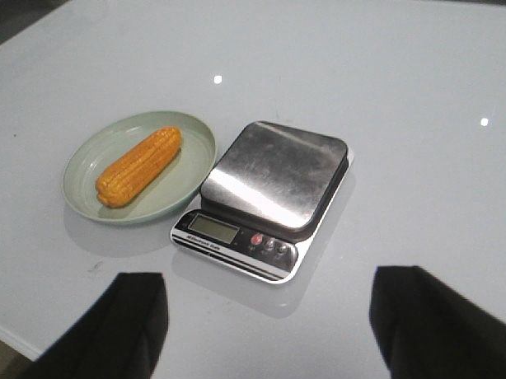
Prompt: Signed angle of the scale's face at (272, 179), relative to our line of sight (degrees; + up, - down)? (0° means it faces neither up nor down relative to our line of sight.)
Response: 43

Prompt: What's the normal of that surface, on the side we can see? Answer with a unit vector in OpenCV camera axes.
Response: x=-0.14, y=-0.66, z=-0.74

